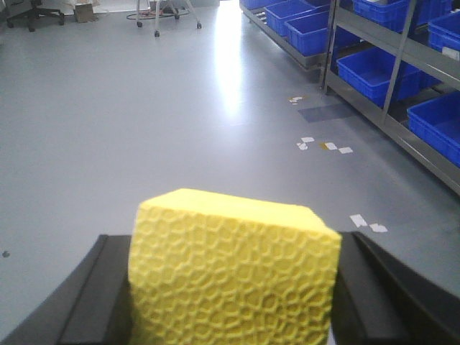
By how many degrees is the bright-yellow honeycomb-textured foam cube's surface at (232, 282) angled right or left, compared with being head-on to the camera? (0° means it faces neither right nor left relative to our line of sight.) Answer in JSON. {"direction": "right", "degrees": 1}
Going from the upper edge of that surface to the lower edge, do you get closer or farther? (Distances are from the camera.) farther
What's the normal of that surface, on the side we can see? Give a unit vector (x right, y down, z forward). (0.02, 0.14, -0.99)
